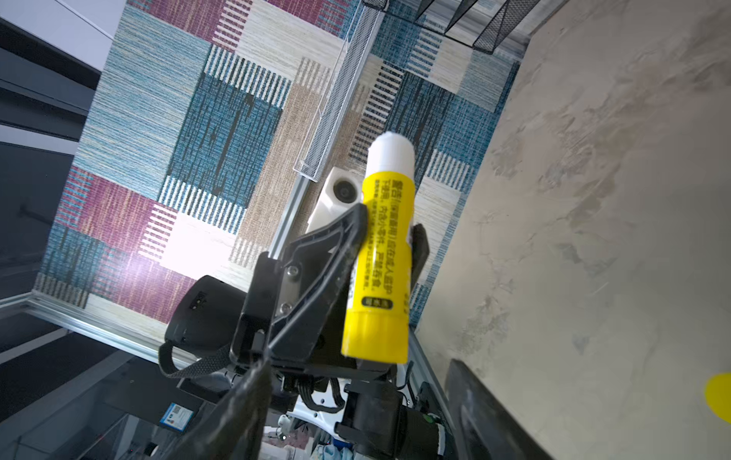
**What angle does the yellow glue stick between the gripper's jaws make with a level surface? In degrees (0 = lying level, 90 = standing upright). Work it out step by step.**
Ends: lower column 376, row 361; upper column 393, row 132
Axis, upper to lower (right, down, forward): x=-0.10, y=0.94, z=-0.34
Up: x=-0.92, y=-0.37, z=-0.08
Result: 13 degrees.

